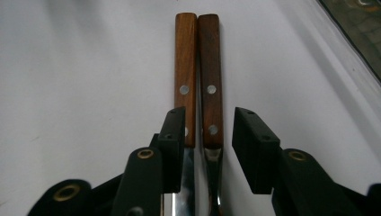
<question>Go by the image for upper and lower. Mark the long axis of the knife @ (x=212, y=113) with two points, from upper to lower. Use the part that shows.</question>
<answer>(x=208, y=14) and (x=215, y=215)</answer>
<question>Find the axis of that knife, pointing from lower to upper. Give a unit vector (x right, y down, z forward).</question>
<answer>(-0.01, -0.96, 0.27)</answer>
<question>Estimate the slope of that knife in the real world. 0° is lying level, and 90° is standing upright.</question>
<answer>1°</answer>
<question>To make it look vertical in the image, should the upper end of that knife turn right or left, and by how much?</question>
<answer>turn it right by 2°</answer>
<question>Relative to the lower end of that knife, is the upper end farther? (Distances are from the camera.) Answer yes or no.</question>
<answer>yes</answer>
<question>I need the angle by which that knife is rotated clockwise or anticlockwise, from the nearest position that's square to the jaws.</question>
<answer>anticlockwise by 1°</answer>
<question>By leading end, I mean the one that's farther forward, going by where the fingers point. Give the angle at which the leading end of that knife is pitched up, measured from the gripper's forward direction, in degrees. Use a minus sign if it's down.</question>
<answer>56</answer>
